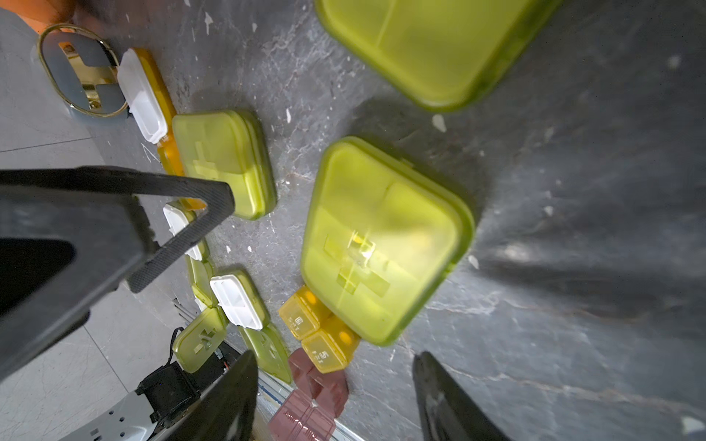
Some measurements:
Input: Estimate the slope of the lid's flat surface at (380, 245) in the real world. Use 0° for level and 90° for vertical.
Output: 5 degrees
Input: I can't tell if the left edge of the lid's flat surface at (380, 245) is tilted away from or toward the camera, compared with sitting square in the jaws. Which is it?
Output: away
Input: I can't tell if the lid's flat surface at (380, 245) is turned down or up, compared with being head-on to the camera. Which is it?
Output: down
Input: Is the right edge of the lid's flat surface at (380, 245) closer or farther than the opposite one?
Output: closer
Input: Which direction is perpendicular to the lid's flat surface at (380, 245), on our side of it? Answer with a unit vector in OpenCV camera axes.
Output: (-0.57, 0.33, -0.76)
